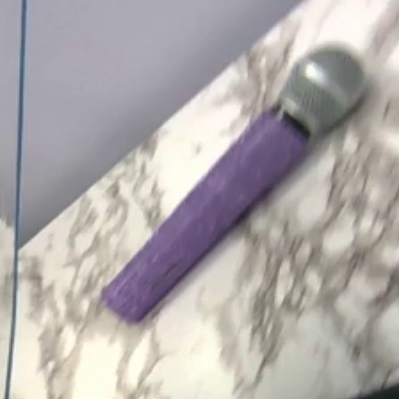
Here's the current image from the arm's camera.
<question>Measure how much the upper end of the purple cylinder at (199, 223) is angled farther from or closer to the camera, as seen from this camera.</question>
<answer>4 deg closer to the camera</answer>
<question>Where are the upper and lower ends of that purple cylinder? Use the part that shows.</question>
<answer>(292, 122) and (116, 313)</answer>
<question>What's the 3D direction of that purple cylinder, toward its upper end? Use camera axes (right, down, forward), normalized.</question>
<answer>[0.66, -0.75, -0.05]</answer>
